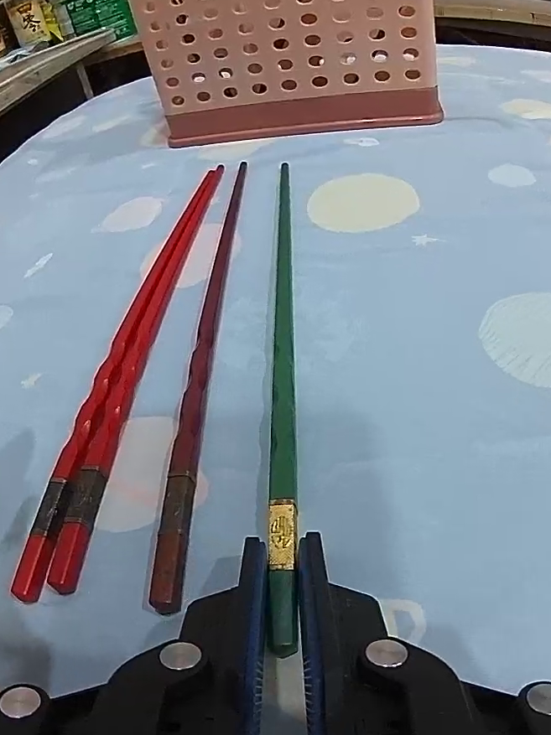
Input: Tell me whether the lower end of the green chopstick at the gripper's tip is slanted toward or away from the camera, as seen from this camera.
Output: Toward
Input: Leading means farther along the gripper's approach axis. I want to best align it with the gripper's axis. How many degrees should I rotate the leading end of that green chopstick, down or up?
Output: Turn it 38 degrees down
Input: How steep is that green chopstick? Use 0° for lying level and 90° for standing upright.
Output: 1 degree
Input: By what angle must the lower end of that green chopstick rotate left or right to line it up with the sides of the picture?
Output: 0 degrees
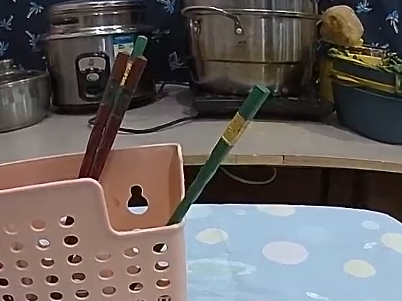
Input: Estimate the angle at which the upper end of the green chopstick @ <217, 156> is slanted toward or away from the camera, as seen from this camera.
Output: 33 degrees toward
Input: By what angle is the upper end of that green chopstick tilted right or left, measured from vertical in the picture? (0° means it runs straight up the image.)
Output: 34 degrees right
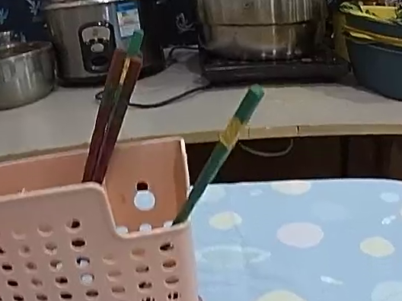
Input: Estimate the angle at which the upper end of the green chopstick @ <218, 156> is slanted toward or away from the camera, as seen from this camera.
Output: 40 degrees toward
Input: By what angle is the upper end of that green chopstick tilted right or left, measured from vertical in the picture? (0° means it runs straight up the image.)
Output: 31 degrees right
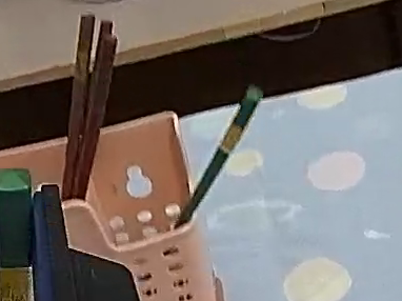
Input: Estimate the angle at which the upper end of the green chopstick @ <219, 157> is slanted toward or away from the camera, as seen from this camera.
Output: 51 degrees toward
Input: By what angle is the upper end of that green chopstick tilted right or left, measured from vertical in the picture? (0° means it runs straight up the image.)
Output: 30 degrees right
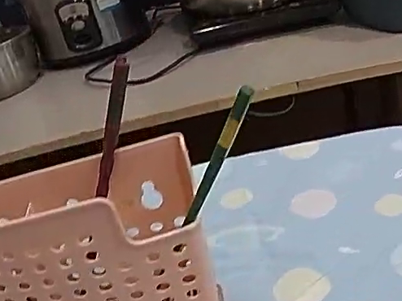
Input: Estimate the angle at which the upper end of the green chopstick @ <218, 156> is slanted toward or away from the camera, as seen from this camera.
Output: 43 degrees toward
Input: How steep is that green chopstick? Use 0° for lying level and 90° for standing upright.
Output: 56 degrees
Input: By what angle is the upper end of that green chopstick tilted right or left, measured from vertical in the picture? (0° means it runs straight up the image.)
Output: 24 degrees right
